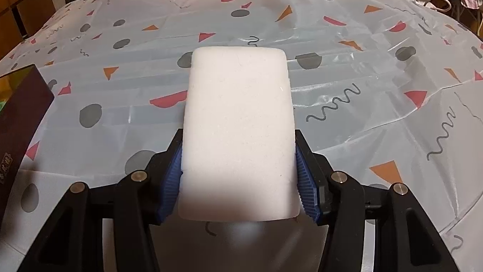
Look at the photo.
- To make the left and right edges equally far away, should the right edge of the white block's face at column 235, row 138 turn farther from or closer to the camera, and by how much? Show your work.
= Normal (right, down, forward): (0.03, -0.27, -0.96)
Result: 0 degrees
